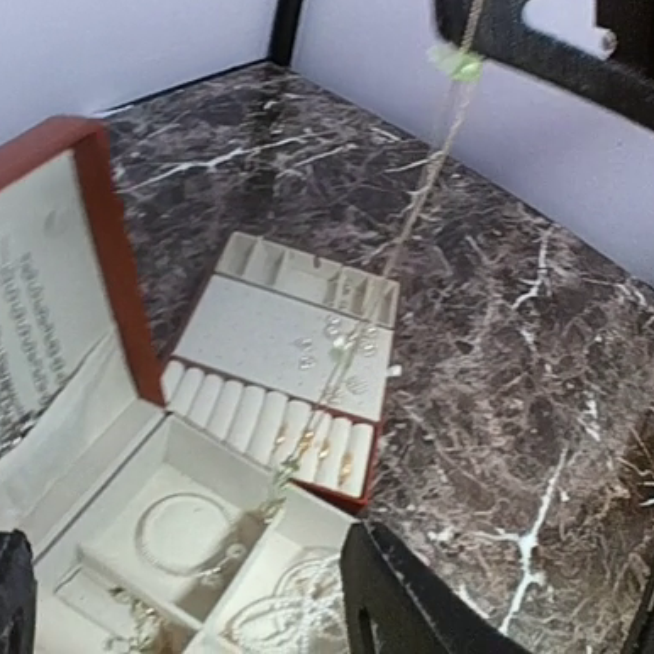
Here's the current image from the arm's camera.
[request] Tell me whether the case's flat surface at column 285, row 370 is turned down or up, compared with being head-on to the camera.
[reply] Up.
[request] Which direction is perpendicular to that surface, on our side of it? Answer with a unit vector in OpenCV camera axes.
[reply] [0.26, -0.65, -0.71]
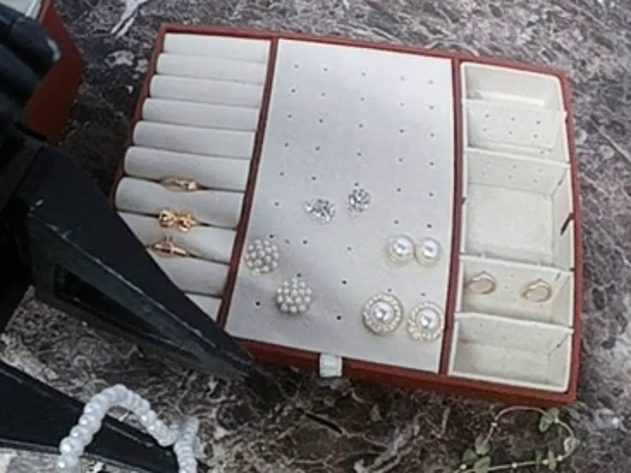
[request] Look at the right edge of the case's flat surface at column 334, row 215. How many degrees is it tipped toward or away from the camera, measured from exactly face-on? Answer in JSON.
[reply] {"direction": "away", "degrees": 6}
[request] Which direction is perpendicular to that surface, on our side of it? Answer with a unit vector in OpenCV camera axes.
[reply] [0.06, -0.37, -0.93]
